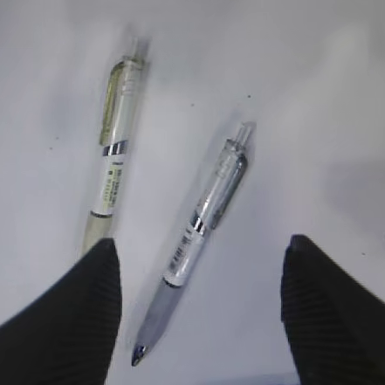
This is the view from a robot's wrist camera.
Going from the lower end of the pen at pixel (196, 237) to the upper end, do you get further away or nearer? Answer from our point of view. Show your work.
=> Ends: upper (251, 122); lower (134, 365)
Axis, lower to upper (right, down, forward): x=0.41, y=-0.88, z=-0.24
Result: nearer
